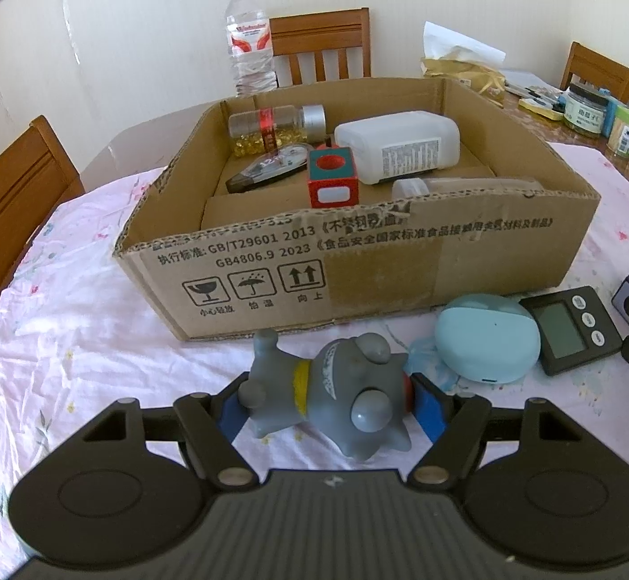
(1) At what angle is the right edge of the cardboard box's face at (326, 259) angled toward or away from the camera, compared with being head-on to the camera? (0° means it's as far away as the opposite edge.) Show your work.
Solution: Normal (right, down, forward): (0.06, 0.74, -0.67)
Result: away by 7 deg
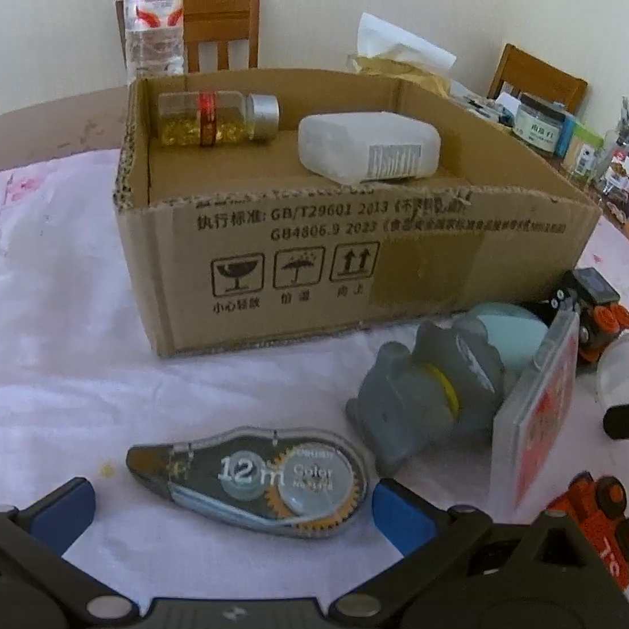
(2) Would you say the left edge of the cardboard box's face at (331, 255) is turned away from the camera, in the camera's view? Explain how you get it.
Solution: Normal (right, down, forward): (0.32, 0.69, -0.65)
Result: no
